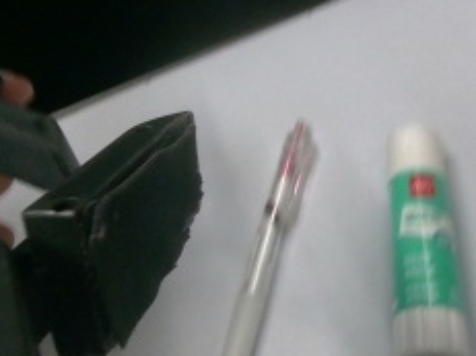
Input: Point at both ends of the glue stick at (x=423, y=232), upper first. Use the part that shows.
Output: (x=412, y=124) and (x=436, y=355)
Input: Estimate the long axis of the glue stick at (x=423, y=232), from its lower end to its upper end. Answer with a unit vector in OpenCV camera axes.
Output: (0.17, -0.82, 0.54)
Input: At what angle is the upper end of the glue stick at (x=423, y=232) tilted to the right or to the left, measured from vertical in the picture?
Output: left by 6 deg
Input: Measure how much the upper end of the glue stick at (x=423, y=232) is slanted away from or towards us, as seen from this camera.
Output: away by 29 deg
